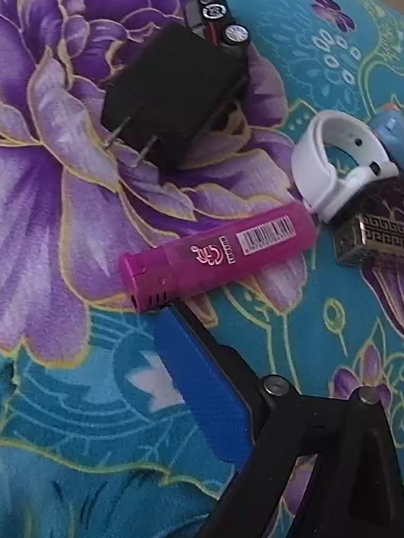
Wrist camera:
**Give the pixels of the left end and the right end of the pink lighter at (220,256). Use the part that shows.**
(124,289) and (313,217)

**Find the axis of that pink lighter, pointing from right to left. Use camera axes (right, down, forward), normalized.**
x=-0.85, y=0.28, z=-0.44

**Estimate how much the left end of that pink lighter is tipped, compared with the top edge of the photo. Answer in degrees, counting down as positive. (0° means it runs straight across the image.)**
21

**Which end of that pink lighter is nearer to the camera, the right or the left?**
left

